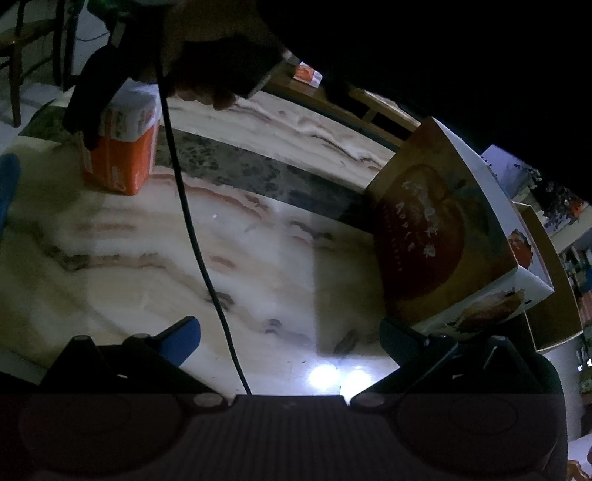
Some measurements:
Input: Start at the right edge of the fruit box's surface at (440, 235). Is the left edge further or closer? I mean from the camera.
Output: Further.
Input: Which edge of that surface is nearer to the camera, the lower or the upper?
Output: Lower.
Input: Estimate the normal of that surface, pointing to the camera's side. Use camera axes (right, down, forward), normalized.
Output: (-0.90, -0.26, -0.34)
